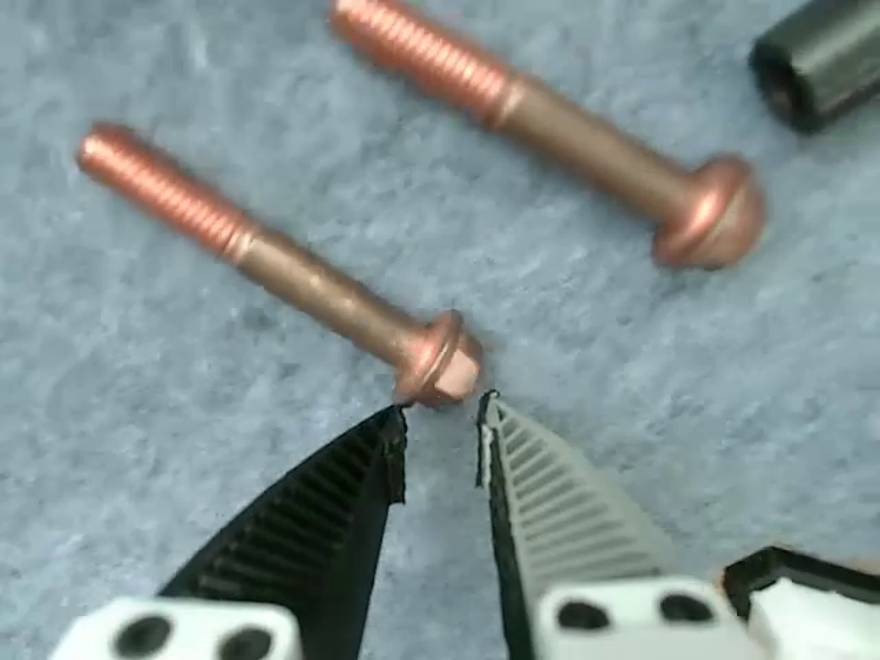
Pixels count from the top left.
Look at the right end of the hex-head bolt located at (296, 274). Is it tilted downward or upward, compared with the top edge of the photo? Downward.
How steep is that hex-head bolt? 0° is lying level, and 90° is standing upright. 5 degrees.
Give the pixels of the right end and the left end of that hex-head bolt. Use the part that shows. (474, 387) and (84, 138)
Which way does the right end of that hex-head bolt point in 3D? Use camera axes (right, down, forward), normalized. [0.82, 0.53, 0.22]
